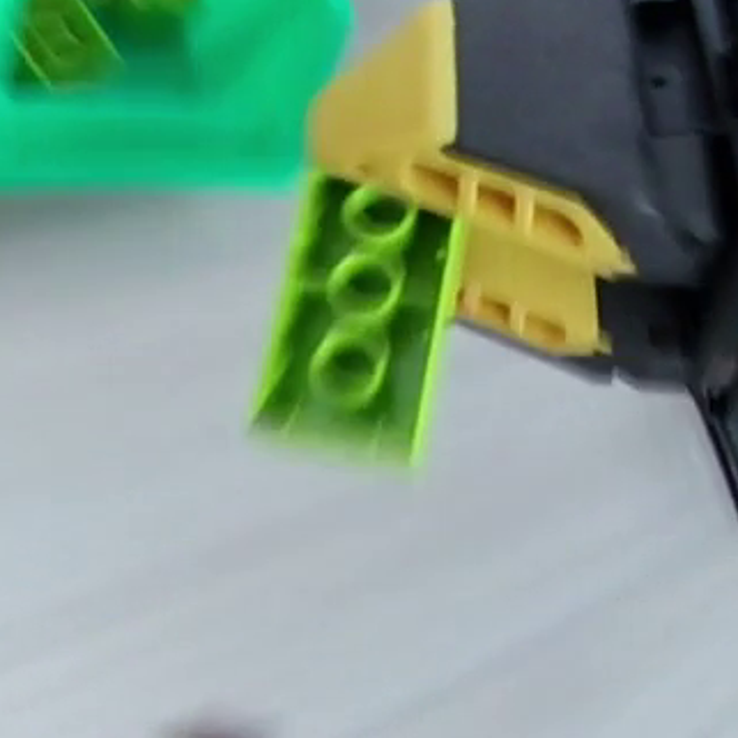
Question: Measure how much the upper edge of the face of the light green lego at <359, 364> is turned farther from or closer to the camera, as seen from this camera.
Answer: farther by 13 degrees

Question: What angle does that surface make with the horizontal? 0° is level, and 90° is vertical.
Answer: 44 degrees

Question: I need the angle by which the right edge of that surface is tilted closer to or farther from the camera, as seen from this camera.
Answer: closer by 7 degrees

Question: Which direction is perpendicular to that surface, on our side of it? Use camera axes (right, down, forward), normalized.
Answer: [-0.10, -0.22, -0.97]

